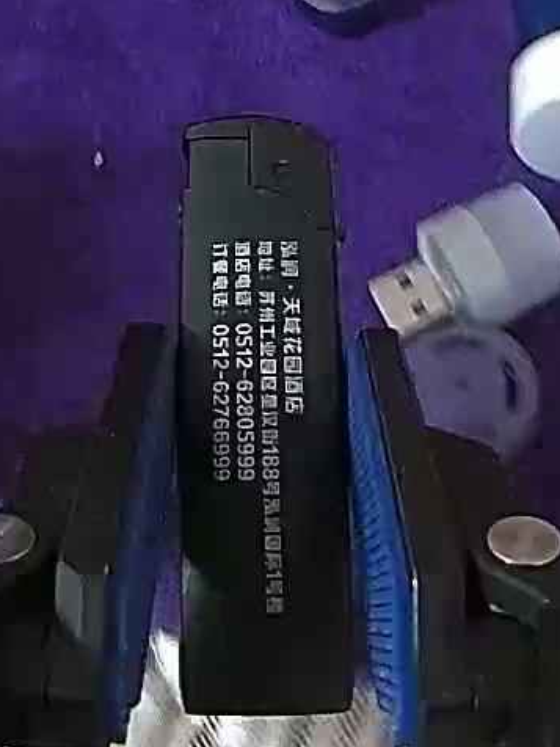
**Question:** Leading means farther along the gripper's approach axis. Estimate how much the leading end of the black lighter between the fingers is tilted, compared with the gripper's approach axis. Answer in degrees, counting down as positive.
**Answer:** -47

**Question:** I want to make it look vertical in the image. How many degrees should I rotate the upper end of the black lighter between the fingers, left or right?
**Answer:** Turn it right by 1°.

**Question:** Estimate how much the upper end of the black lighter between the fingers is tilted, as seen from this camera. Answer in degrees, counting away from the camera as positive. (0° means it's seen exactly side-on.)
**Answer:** 10

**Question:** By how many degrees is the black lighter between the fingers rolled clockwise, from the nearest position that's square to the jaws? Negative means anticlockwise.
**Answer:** -1

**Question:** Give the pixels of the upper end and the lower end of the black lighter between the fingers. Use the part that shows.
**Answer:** (258, 118) and (268, 715)

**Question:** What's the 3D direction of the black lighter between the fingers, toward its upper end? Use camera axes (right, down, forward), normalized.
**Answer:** x=-0.02, y=-0.98, z=0.21

